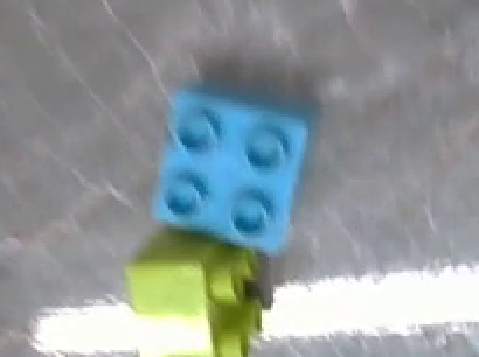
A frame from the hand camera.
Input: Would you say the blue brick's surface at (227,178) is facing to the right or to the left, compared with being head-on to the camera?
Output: left
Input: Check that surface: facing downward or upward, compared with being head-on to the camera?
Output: down
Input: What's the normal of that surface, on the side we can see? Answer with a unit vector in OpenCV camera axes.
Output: (-0.22, 0.22, -0.95)
